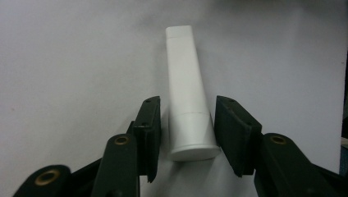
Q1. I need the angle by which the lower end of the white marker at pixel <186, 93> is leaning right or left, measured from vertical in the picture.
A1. right by 7°

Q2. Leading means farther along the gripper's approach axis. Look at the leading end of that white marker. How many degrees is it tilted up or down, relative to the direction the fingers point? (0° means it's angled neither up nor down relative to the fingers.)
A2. up by 42°

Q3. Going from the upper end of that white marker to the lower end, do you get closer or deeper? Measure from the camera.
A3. closer

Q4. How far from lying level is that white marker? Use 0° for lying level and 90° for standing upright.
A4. 1°

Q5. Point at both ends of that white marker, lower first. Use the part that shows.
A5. <195, 160> and <178, 25>

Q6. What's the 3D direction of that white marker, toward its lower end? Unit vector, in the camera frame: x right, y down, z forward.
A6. [0.07, 0.86, -0.50]

